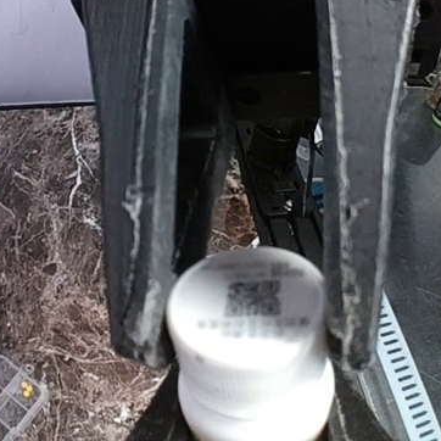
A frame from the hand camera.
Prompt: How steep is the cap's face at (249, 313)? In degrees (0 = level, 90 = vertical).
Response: 16 degrees

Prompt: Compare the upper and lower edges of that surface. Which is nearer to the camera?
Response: lower

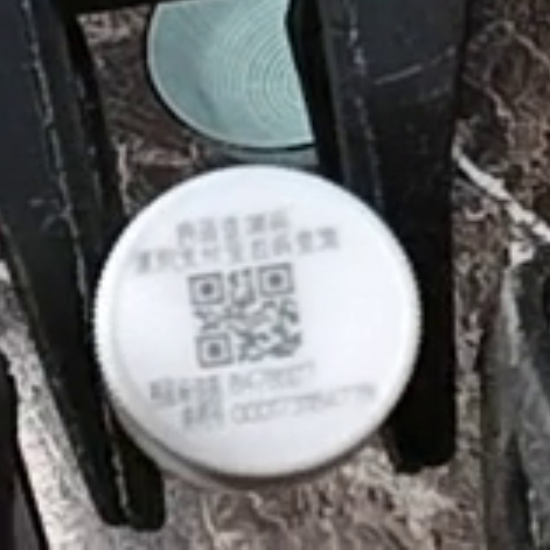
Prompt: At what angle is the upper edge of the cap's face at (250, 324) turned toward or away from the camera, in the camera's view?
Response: 3 degrees away

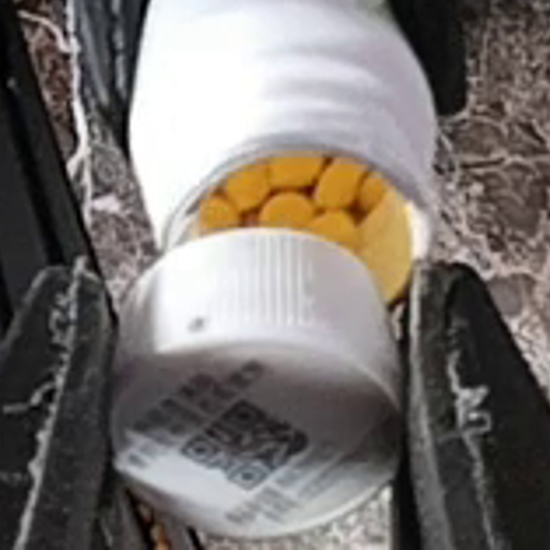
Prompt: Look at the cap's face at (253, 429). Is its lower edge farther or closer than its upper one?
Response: farther

